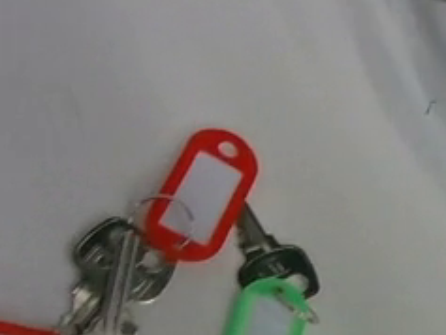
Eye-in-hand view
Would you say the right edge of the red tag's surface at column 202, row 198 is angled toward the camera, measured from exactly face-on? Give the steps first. Normal (right, down, forward): x=0.30, y=-0.40, z=-0.87
Result: no
